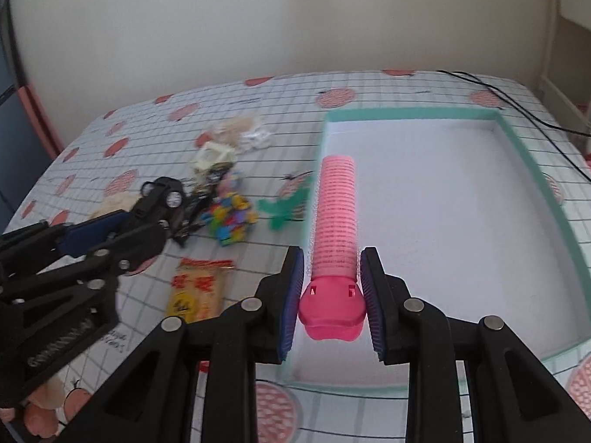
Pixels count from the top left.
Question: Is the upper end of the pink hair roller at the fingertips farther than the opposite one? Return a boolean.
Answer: True

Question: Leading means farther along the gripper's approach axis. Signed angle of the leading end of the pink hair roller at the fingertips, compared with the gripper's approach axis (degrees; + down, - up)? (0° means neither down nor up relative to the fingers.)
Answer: -30

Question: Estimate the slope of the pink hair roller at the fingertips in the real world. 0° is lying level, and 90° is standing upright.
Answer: 1°.

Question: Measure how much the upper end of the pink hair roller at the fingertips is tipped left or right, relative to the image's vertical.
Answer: 2° right.

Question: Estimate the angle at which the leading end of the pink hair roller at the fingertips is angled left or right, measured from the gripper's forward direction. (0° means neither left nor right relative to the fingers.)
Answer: 2° right.

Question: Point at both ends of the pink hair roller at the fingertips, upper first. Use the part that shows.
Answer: (336, 155) and (331, 341)

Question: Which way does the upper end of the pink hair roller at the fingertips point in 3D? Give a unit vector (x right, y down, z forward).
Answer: (0.12, -0.80, 0.59)

